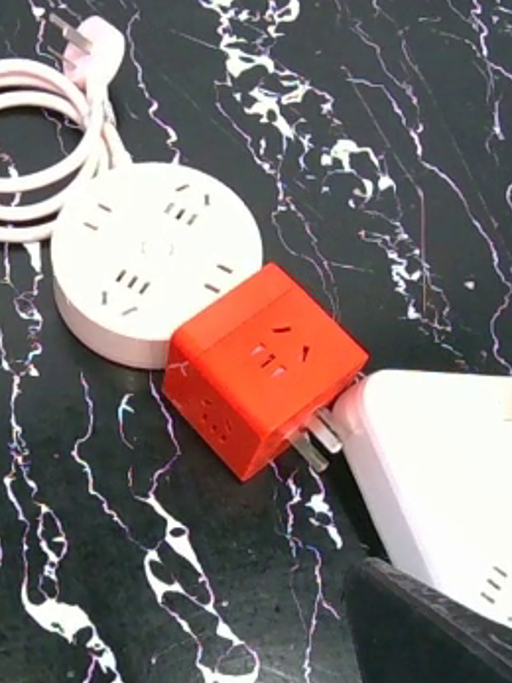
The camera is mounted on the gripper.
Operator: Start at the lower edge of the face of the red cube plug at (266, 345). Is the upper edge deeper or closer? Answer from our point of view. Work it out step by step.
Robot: Normal (right, down, forward): (0.21, -0.49, -0.84)
Result: Deeper
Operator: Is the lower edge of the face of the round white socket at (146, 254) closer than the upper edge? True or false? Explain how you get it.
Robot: Normal (right, down, forward): (0.16, -0.48, -0.86)
Result: True
